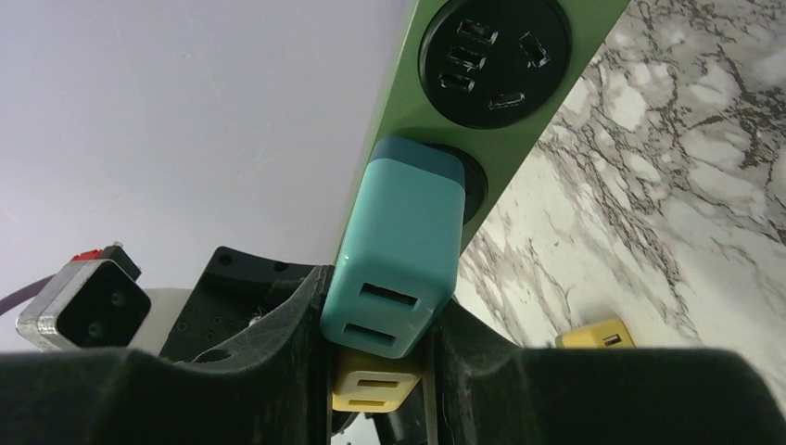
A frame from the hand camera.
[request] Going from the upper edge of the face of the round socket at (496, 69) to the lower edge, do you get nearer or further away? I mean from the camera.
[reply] further away
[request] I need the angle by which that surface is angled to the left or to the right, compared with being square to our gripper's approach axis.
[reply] 4° left
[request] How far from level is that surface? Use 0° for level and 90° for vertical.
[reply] 68°
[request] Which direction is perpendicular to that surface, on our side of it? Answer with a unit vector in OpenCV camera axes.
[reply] x=-0.07, y=0.66, z=-0.75
